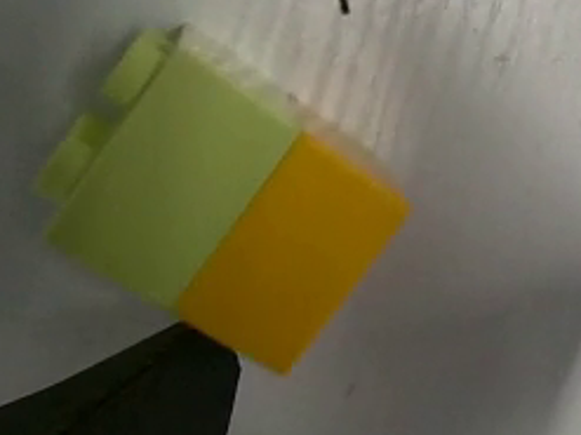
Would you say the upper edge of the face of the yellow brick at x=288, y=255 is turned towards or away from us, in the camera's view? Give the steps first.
Normal (right, down, forward): x=0.07, y=0.30, z=-0.95
Result: towards
